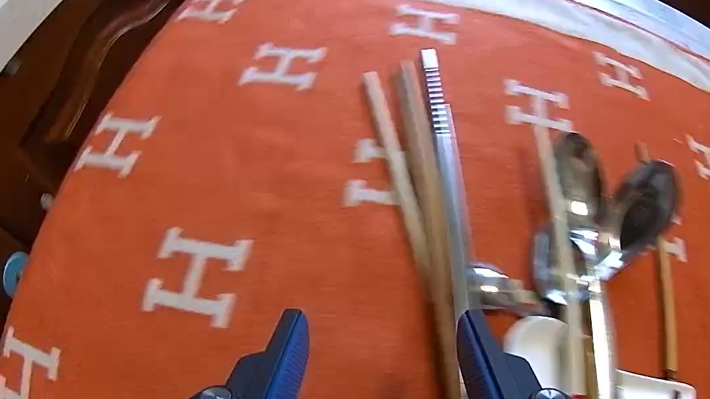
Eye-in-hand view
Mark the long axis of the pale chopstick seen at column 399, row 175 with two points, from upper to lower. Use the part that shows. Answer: column 369, row 72 and column 427, row 279
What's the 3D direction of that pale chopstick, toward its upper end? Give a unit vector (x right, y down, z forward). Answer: [-0.18, -0.86, 0.49]
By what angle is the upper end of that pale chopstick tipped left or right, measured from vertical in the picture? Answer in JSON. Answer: {"direction": "left", "degrees": 16}
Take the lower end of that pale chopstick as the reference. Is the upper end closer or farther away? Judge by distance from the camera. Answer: Farther away.
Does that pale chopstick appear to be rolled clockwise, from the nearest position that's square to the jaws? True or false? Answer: False.
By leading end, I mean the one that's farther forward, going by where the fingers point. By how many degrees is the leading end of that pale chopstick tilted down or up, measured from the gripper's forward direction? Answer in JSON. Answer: {"direction": "up", "degrees": 48}
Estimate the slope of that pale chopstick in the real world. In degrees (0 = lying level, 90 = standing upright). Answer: 1 degree.
